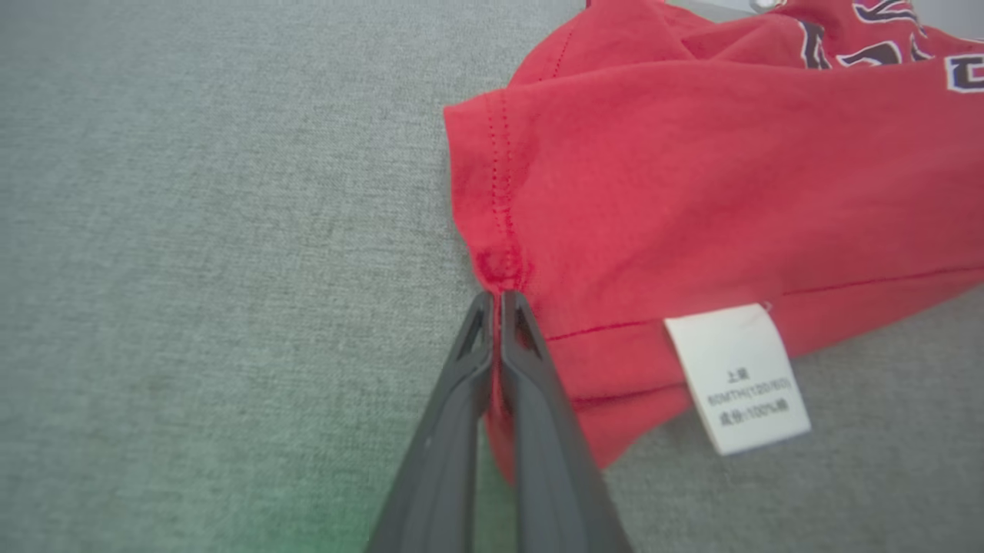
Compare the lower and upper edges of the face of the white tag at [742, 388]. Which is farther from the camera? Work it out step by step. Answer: Normal (right, down, forward): (-0.07, -0.53, -0.84)
Result: Upper.
